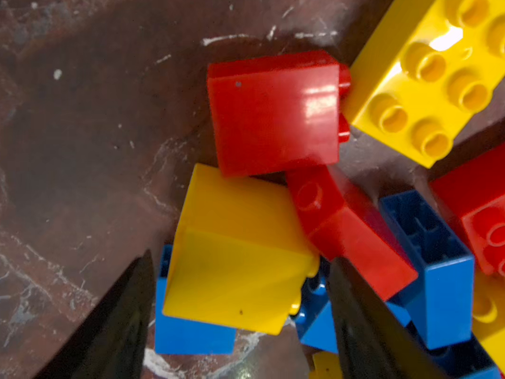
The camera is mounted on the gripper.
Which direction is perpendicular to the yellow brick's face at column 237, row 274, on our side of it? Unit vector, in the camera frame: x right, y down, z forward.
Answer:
x=0.08, y=0.59, z=-0.81
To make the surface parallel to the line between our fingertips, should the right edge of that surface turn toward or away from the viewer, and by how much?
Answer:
Turn it 2 degrees toward the viewer.
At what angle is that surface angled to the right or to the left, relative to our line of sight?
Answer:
3 degrees to the right.
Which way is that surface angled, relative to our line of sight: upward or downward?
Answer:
Downward.
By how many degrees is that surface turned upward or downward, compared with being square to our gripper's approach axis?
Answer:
6 degrees upward.
